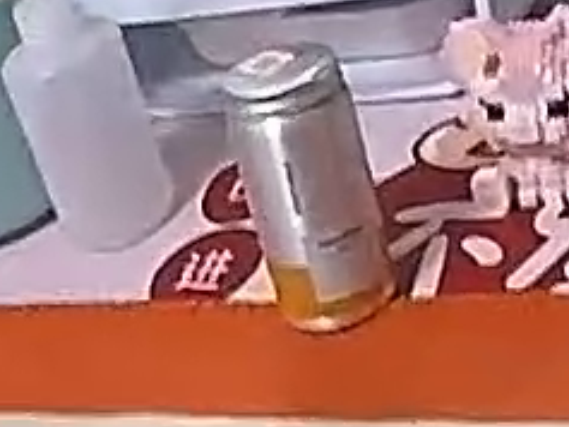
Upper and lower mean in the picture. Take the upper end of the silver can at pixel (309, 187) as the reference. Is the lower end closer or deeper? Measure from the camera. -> deeper
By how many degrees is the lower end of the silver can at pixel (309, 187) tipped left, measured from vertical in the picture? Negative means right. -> -12
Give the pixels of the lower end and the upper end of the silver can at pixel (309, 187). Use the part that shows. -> (341, 328) and (280, 47)
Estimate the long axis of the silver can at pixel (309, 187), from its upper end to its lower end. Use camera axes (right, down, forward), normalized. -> x=0.22, y=0.89, z=0.40
